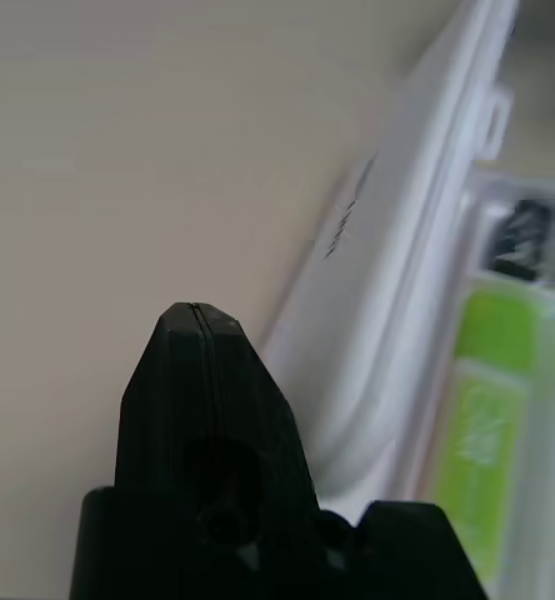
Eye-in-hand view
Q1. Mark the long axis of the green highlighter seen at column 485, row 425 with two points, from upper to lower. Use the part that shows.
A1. column 505, row 281 and column 465, row 579

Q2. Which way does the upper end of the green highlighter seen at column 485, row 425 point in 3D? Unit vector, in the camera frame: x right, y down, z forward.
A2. (0.31, -0.75, 0.58)

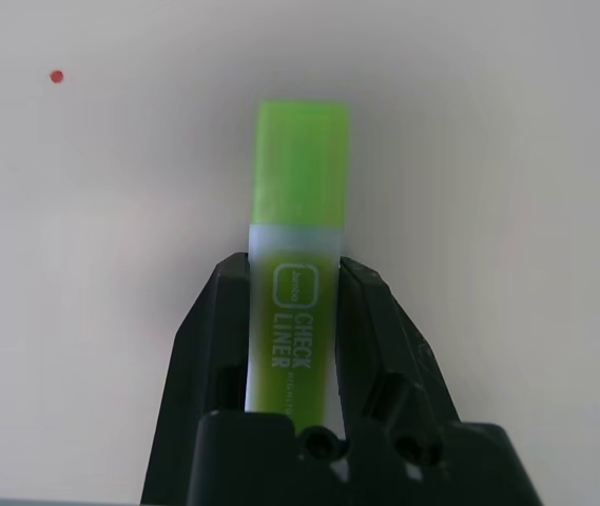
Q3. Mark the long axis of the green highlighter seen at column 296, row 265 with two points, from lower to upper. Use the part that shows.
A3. column 281, row 430 and column 310, row 101

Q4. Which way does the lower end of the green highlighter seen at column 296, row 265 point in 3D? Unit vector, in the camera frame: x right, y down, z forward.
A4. (-0.09, 1.00, 0.04)

